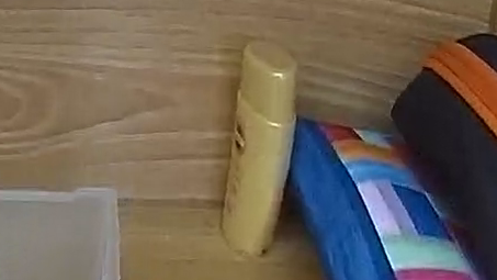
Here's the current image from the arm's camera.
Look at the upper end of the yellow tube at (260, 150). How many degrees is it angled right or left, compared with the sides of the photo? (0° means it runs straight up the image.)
right by 7°
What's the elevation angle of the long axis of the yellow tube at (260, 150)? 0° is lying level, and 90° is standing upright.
89°
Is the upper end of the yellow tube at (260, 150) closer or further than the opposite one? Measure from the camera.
closer
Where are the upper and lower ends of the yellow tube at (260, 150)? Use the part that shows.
(270, 44) and (243, 256)
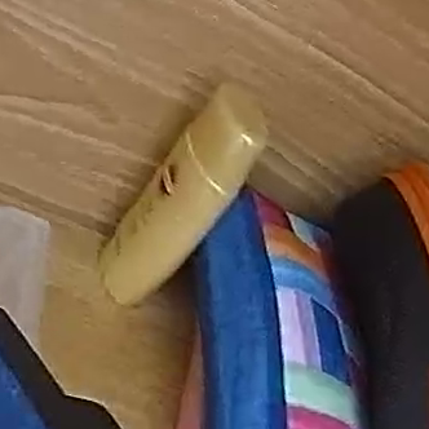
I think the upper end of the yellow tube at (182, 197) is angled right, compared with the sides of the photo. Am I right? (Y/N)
Y
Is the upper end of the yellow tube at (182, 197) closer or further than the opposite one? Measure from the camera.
closer
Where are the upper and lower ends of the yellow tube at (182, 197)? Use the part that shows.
(249, 94) and (109, 296)
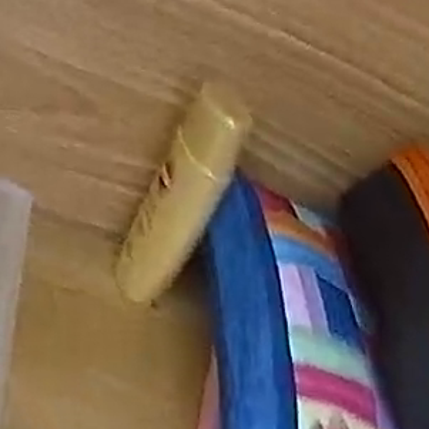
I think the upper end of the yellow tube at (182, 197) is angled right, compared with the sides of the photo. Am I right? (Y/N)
Y
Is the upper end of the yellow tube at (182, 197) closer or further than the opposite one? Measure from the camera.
closer
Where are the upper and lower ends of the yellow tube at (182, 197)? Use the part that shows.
(231, 91) and (128, 302)
